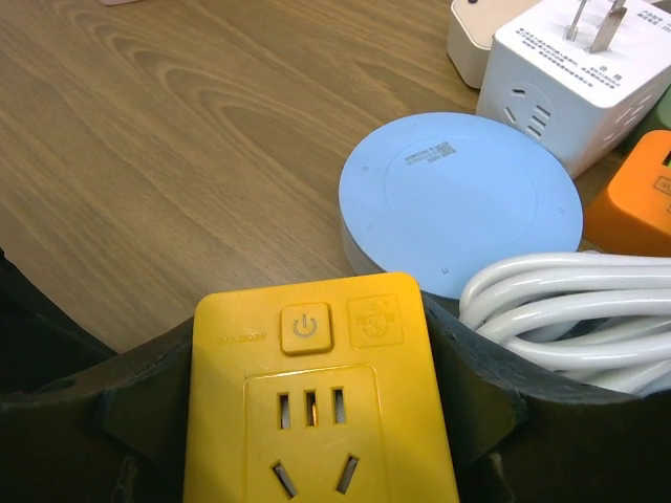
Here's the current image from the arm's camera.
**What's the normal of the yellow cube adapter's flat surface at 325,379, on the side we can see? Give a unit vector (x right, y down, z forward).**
x=-0.09, y=-0.49, z=-0.87

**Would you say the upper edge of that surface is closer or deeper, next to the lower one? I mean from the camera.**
deeper

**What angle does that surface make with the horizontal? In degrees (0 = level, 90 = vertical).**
8°

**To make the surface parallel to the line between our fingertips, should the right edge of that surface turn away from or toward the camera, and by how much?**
turn it away from the camera by 4°

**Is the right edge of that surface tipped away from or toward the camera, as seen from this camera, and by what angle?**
toward by 7°

